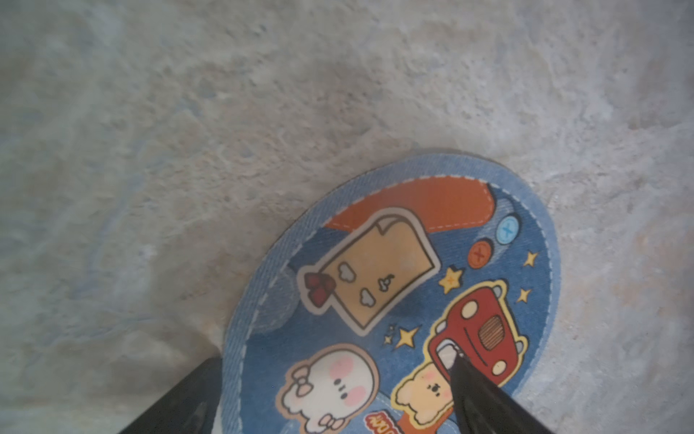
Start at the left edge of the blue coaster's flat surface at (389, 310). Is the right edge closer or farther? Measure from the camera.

Farther

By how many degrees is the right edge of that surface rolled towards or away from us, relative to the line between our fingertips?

Away from us by 16°

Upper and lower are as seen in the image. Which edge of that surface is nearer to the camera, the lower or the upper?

The upper edge

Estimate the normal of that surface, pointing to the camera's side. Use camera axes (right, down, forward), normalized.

x=0.30, y=0.27, z=-0.91

